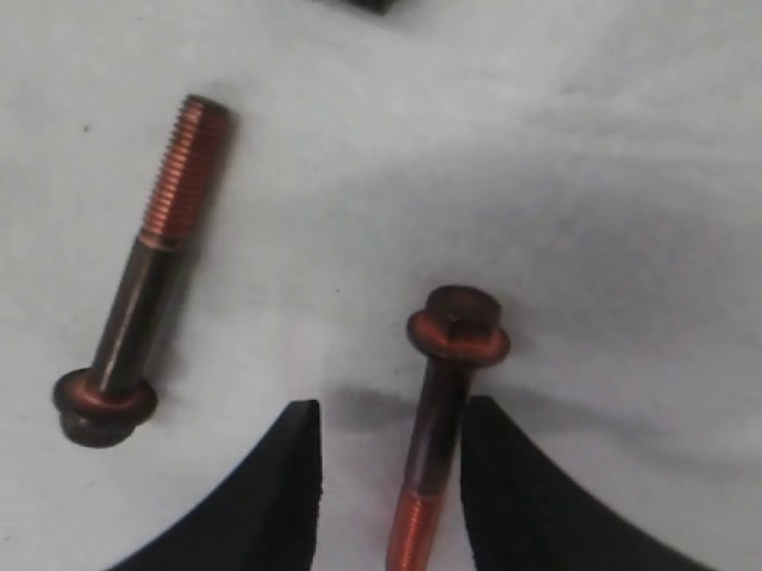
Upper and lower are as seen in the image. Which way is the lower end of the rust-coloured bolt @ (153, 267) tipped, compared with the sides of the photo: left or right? Left
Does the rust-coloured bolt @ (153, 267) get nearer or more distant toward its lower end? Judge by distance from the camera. More distant
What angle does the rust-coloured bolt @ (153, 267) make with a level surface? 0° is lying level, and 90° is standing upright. 5 degrees
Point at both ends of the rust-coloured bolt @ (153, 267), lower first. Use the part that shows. (91, 447) and (210, 100)
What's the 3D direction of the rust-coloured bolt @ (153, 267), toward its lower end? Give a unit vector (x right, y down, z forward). [-0.39, 0.88, 0.26]
